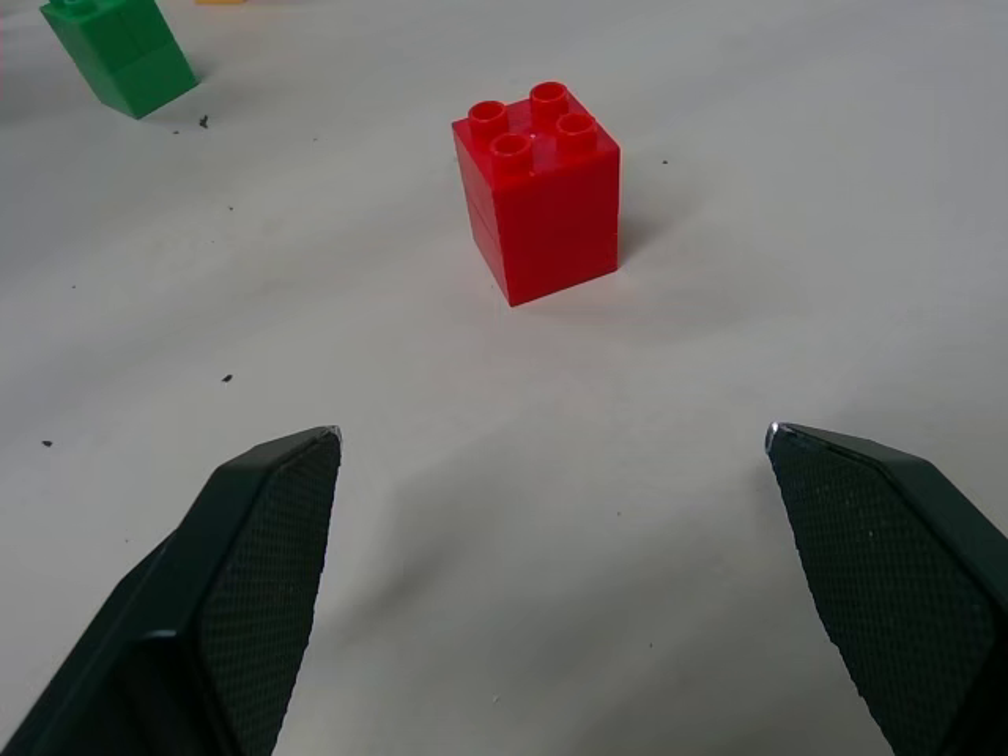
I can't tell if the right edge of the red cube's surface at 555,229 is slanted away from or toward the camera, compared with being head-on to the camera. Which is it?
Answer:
Away.
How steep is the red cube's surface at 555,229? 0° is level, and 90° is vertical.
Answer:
85°.
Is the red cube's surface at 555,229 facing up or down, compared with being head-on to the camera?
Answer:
Down.
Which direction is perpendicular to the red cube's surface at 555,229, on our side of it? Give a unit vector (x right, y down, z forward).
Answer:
x=0.32, y=0.65, z=-0.69
